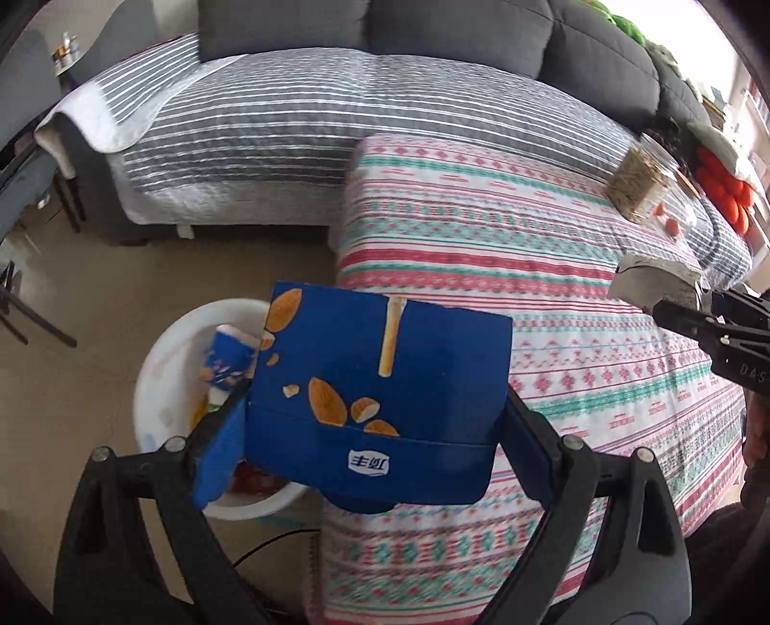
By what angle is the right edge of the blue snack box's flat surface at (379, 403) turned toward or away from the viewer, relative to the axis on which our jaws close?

toward the viewer by 2°

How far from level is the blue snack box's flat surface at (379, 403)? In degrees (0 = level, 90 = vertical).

18°

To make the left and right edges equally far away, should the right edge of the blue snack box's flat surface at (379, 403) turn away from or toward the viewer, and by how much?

0°

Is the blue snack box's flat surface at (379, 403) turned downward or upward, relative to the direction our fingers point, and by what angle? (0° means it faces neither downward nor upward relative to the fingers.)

upward by 31°

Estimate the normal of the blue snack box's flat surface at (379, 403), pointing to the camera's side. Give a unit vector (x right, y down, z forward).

x=0.01, y=-0.23, z=-0.97

